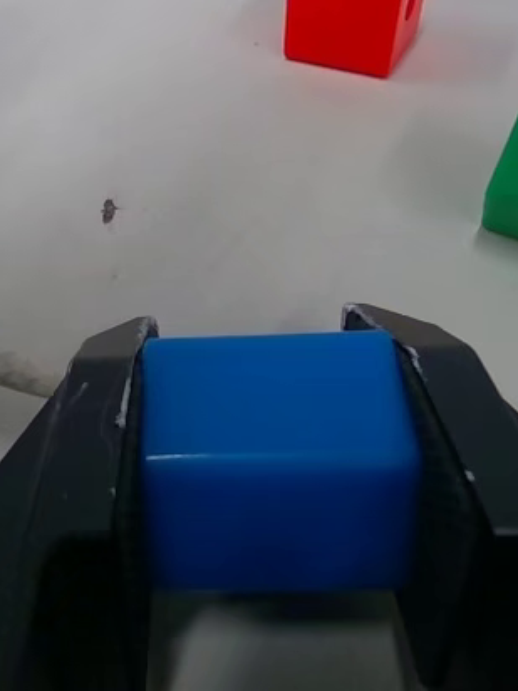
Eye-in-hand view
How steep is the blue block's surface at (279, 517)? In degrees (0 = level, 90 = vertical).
75 degrees.

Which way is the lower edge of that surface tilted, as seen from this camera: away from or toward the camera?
Away from the camera.

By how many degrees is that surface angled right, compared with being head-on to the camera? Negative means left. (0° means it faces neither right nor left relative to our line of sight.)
3

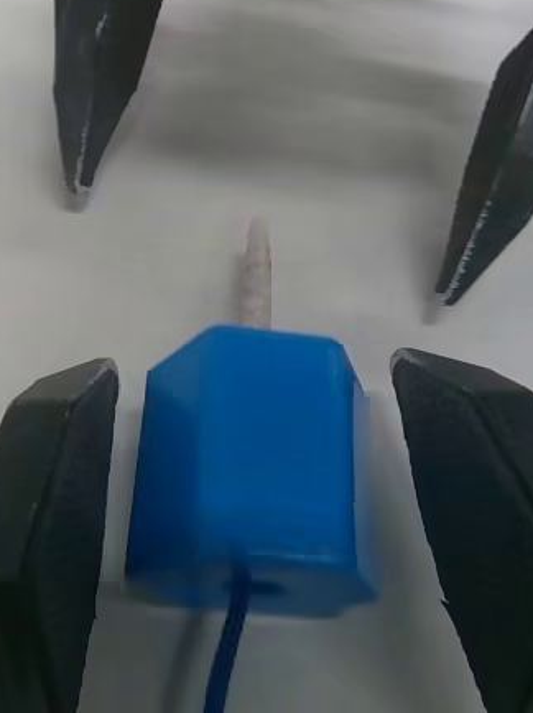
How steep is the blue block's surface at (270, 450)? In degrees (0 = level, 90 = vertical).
4 degrees.

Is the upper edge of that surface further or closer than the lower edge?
Further.

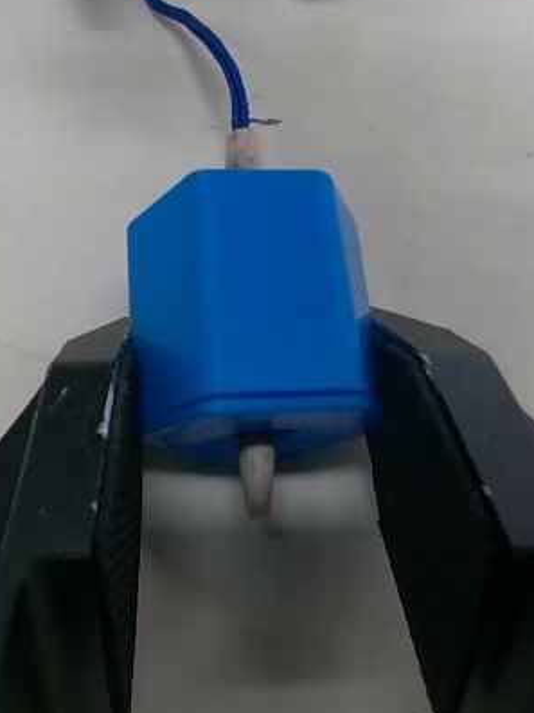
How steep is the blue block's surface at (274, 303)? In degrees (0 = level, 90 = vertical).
6 degrees.

